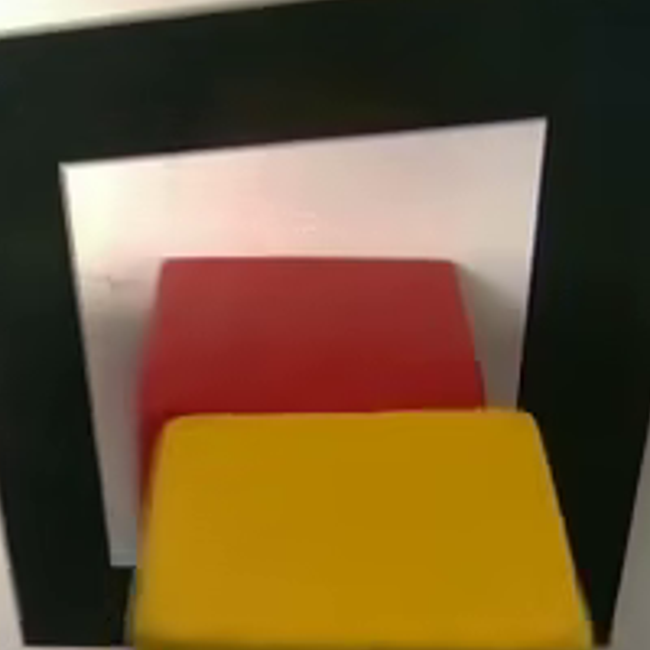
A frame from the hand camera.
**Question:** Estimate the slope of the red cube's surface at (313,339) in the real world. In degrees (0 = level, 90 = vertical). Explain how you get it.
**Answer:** Normal (right, down, forward): (0.08, -0.88, -0.46)
Up: (0.04, 0.47, -0.88)
Result: 90 degrees

